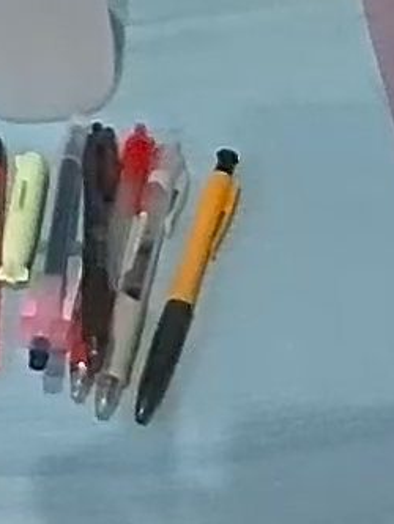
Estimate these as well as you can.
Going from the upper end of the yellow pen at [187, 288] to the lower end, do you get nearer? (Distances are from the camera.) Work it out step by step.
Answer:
Ends: lower [138, 423]; upper [234, 151]
Axis, upper to lower (right, down, forward): [-0.27, 0.82, -0.50]
Result: Yes.
